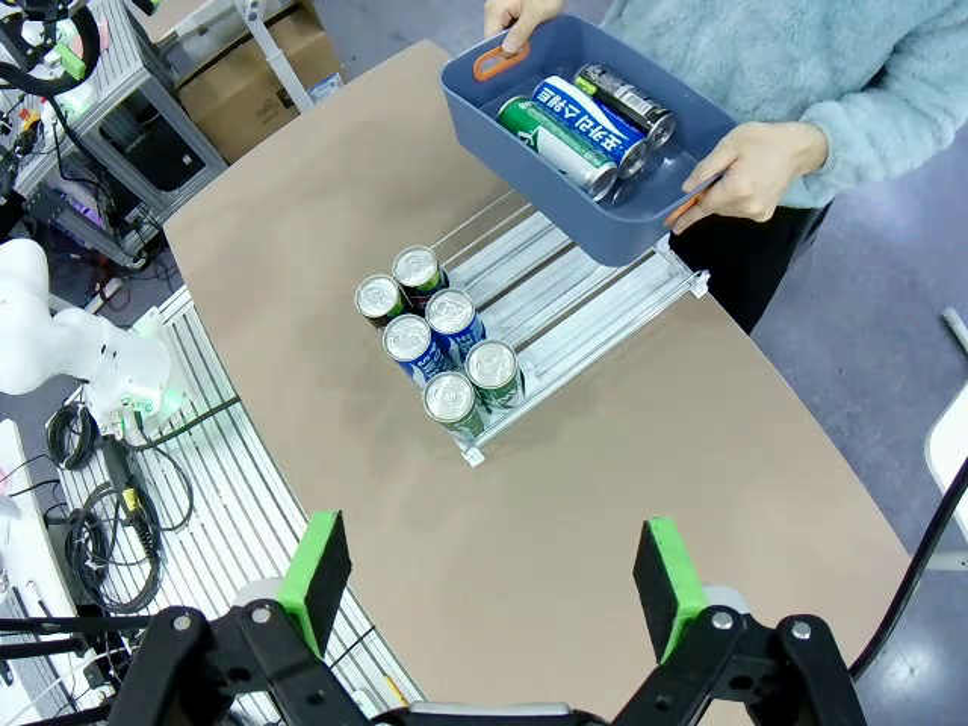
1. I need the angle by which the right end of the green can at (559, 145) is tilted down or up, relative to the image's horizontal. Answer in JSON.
{"direction": "down", "degrees": 39}
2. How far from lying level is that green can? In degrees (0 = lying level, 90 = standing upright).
0 degrees
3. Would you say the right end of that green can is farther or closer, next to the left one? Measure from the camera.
Closer
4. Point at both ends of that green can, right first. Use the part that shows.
(612, 188) and (505, 103)
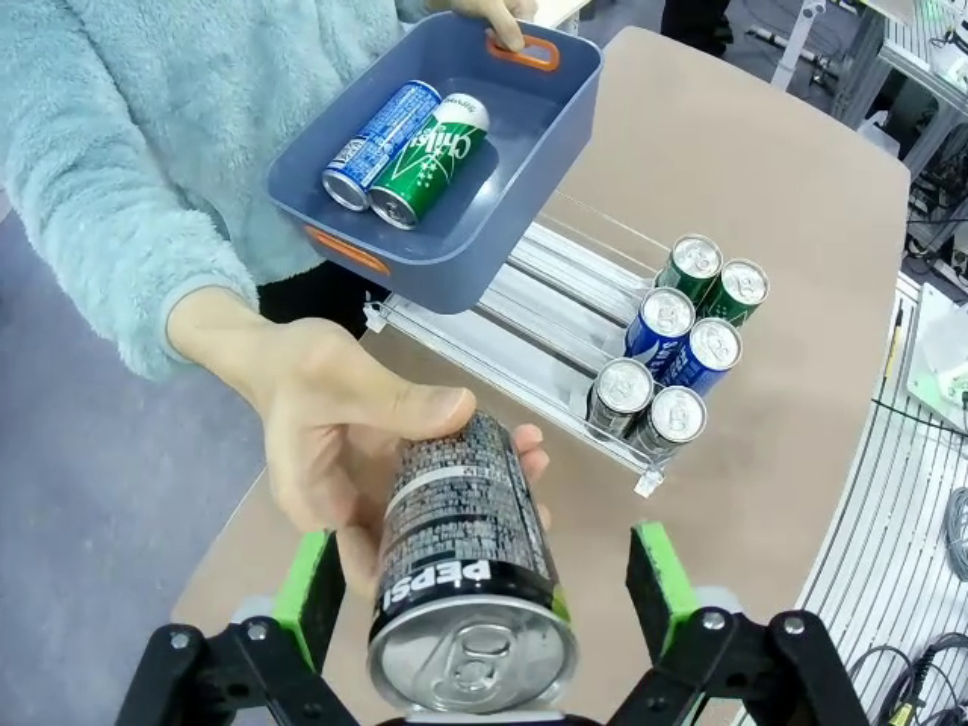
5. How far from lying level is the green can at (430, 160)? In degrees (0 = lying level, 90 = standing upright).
2 degrees
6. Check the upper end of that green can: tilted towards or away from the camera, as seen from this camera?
Away
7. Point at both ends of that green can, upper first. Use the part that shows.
(480, 102) and (383, 219)
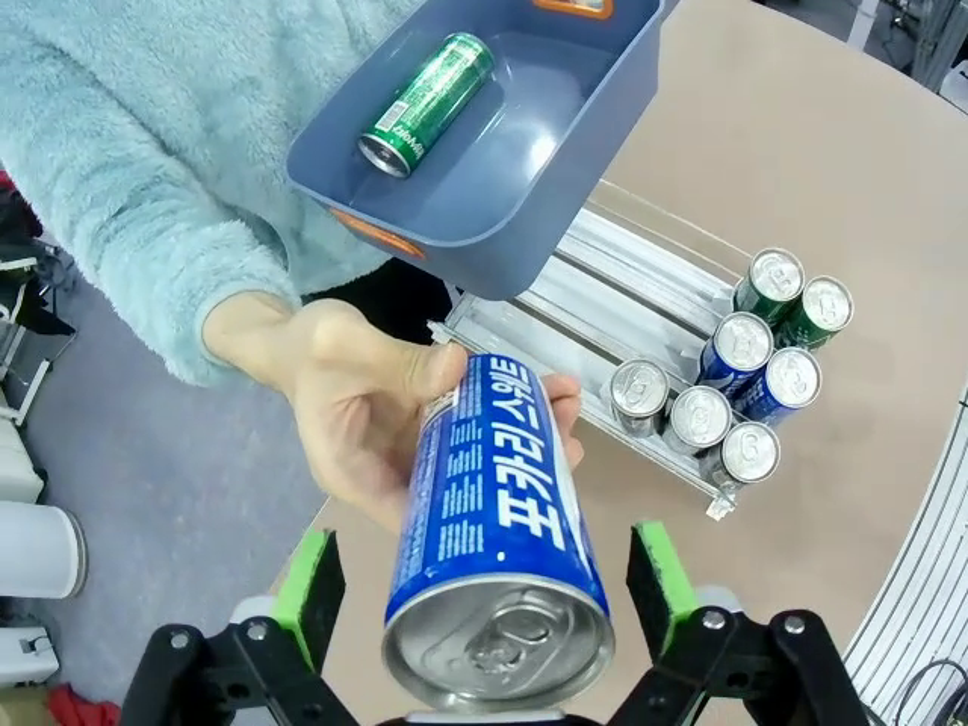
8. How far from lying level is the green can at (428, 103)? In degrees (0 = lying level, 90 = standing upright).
0 degrees
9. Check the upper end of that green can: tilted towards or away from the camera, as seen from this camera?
Away
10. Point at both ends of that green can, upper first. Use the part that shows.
(481, 40) and (378, 168)
